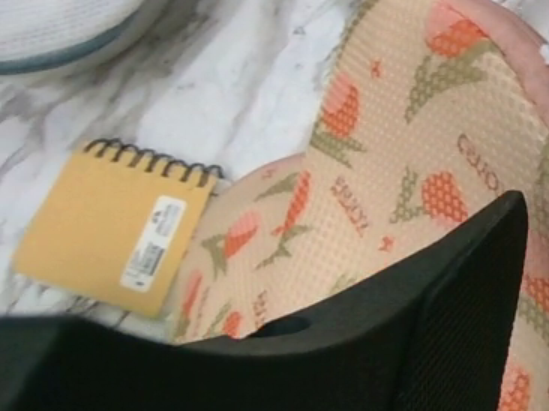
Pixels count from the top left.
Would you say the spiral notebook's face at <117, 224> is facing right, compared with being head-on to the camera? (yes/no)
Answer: No.
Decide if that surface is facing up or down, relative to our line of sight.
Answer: Up.
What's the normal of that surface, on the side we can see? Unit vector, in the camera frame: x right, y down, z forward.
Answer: (-0.60, -0.20, -0.78)
